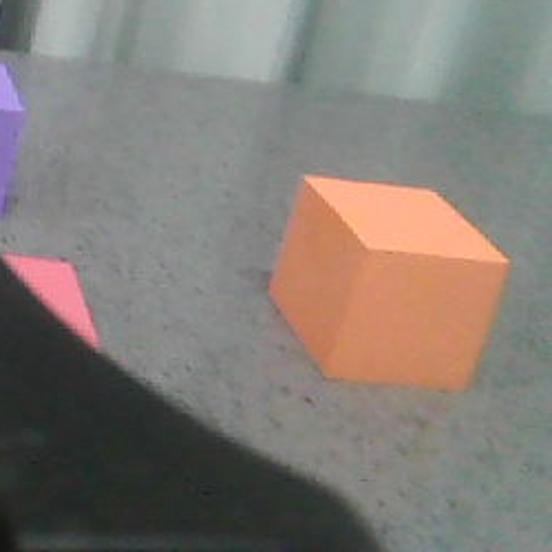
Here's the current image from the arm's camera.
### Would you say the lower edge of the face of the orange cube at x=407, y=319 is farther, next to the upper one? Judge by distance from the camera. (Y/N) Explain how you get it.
Normal (right, down, forward): (0.34, 0.52, -0.78)
Result: Y

